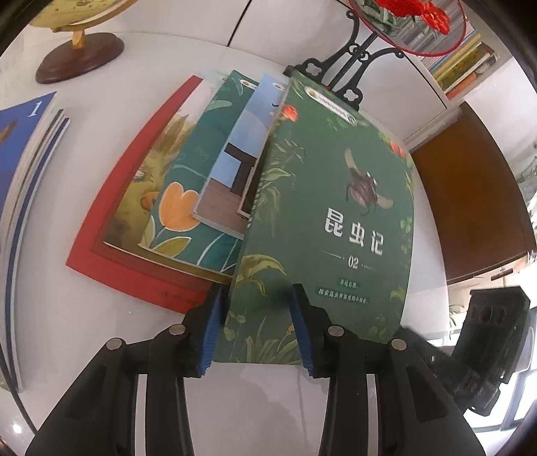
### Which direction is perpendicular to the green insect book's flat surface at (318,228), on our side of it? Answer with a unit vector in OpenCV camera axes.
(0.39, -0.12, -0.91)

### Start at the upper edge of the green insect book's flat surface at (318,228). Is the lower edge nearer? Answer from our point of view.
yes

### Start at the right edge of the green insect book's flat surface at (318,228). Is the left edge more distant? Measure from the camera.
no

